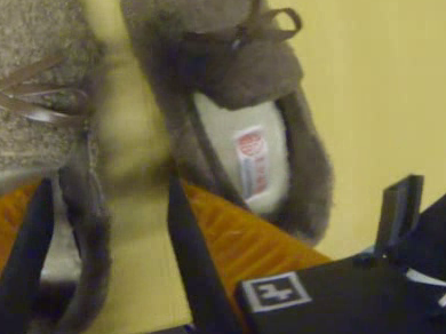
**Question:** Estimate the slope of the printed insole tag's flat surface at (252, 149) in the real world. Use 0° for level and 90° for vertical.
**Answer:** 5 degrees

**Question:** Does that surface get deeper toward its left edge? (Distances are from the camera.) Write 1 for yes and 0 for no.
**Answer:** 0

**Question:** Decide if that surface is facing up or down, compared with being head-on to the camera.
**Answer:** down

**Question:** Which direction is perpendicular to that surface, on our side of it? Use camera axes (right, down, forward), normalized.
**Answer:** [0.51, 0.24, -0.83]

